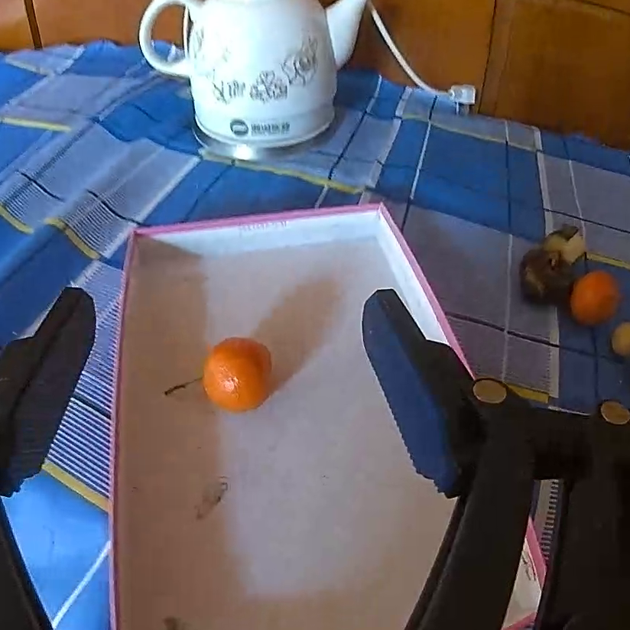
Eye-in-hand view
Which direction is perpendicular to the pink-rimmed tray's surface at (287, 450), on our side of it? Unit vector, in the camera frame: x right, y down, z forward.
[0.07, -0.61, -0.79]
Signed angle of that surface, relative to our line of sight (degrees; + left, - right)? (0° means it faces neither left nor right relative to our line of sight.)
-2
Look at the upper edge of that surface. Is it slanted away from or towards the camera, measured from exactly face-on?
Away from the camera.
